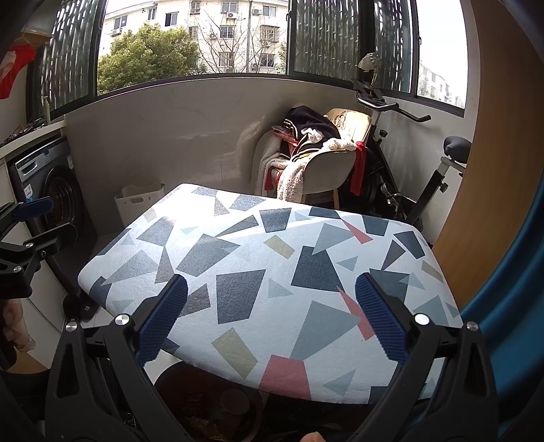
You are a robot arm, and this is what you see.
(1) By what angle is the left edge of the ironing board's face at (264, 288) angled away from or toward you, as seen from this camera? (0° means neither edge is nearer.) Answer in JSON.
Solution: {"direction": "toward", "degrees": 1}
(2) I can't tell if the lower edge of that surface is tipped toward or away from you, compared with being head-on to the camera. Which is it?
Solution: toward
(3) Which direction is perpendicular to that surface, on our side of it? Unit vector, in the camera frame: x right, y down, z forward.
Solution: x=0.04, y=-0.83, z=-0.55
